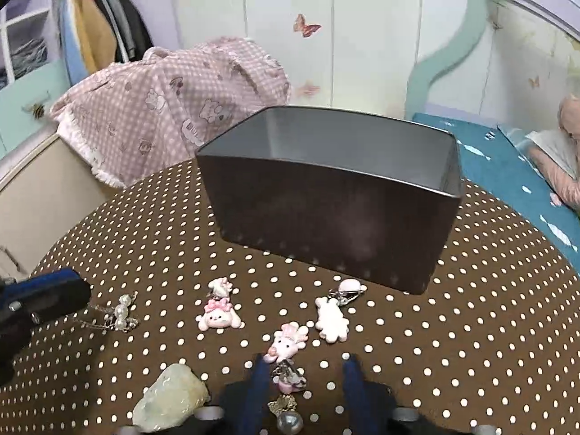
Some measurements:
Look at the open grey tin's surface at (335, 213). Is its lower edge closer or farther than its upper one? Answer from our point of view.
Farther.
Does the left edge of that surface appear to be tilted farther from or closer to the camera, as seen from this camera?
Farther.
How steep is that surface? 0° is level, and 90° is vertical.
90 degrees.
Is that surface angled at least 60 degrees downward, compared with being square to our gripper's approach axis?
No.
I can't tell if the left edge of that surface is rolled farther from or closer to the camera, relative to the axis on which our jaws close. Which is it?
Farther.
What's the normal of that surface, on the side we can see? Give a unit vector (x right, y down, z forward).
x=-0.43, y=0.59, z=-0.69
